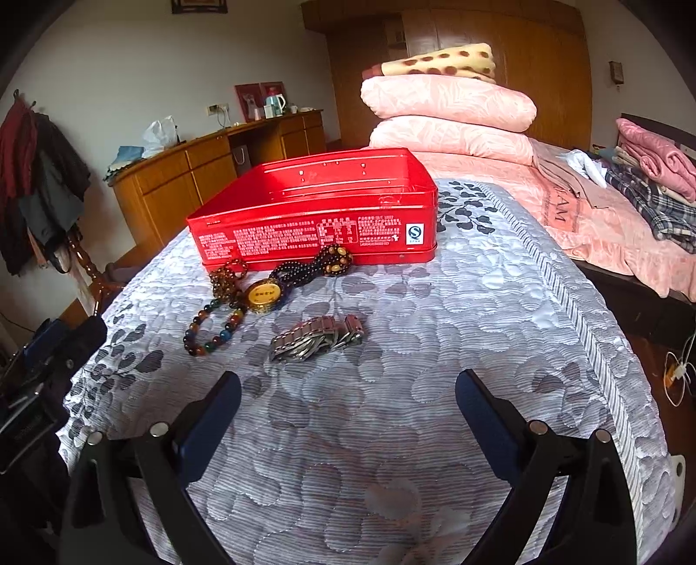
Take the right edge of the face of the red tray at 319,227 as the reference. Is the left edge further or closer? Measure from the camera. Further.
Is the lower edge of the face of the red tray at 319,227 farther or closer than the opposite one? Farther.
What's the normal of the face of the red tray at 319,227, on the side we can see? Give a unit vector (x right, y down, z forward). (-0.08, 0.60, -0.79)
